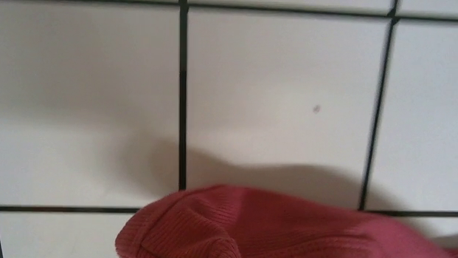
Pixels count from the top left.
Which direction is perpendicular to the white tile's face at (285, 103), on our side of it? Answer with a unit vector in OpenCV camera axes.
x=0.08, y=0.09, z=-0.99
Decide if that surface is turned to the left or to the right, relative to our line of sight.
Right
